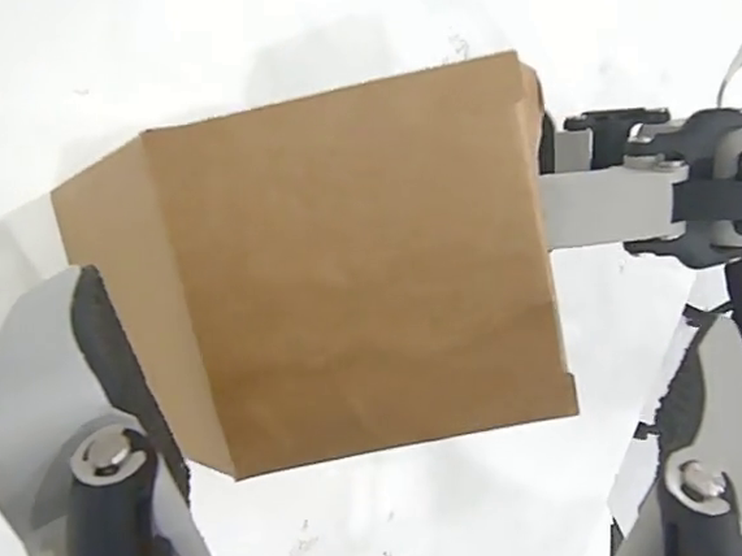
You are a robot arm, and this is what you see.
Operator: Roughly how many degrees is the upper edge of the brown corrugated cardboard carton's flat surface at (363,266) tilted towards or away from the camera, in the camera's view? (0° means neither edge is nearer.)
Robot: 8° towards the camera
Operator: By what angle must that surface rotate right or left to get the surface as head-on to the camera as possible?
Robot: turn it 2° right
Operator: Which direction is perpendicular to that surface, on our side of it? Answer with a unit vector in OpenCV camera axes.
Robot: (-0.03, 0.15, -0.99)
